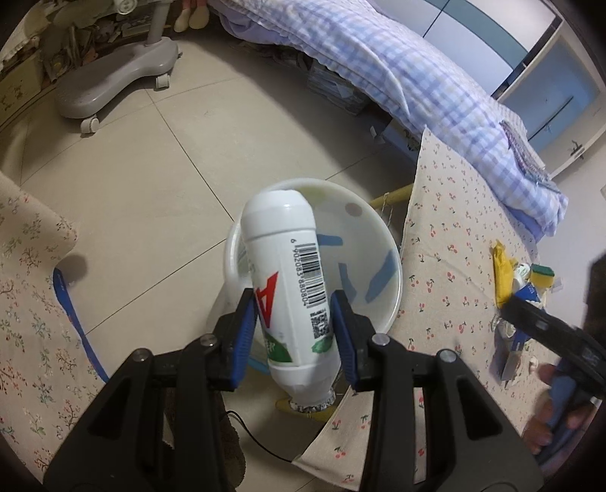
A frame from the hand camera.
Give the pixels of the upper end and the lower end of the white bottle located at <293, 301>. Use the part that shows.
<275, 189> and <314, 411>
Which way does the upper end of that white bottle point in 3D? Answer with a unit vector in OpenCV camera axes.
[-0.17, -0.98, 0.07]
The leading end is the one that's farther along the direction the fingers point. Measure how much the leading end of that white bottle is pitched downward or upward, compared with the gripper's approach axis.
up by 68 deg
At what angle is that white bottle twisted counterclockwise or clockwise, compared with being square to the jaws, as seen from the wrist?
CCW by 11 deg
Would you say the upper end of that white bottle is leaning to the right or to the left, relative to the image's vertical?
left
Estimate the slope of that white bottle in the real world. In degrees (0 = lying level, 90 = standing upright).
13 deg
